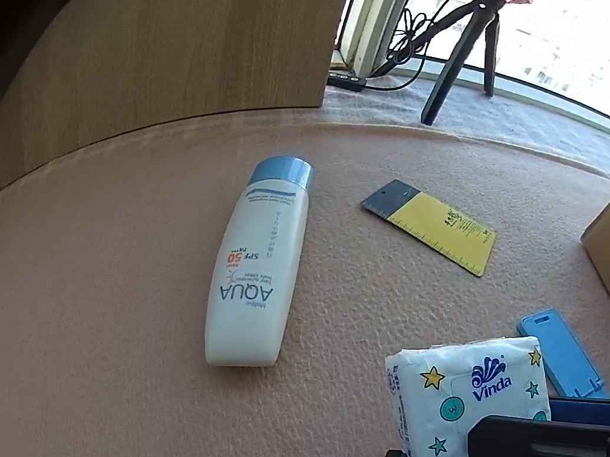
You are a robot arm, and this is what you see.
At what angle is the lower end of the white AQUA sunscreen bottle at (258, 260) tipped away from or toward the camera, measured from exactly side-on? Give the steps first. Ends: lower (240, 368); upper (288, 155)
Axis, upper to lower (right, down, forward): [-0.11, 0.74, -0.67]
Result: 40 degrees toward the camera.
